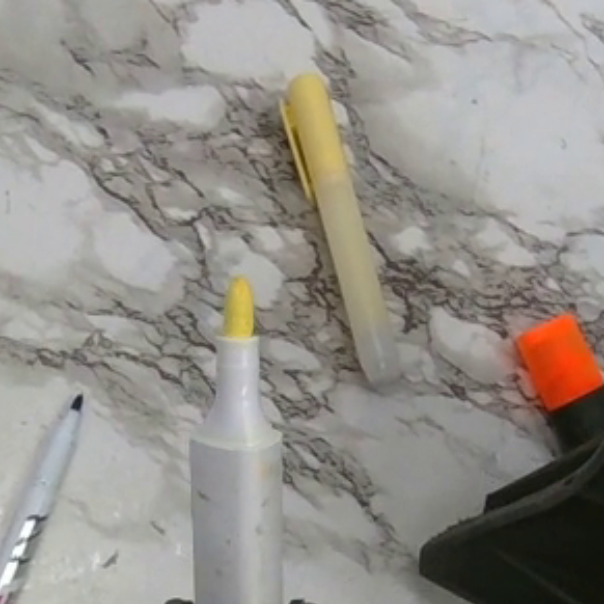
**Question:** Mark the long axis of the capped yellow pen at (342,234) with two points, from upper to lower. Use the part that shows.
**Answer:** (297,76) and (385,381)

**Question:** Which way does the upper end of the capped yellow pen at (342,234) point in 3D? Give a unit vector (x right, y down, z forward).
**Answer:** x=-0.27, y=-0.92, z=0.27

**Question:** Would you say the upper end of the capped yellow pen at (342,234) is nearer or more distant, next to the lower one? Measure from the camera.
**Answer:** more distant

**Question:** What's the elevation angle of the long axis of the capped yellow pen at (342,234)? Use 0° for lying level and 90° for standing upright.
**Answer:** 1°

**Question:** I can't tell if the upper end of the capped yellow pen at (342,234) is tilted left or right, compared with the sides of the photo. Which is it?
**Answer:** left

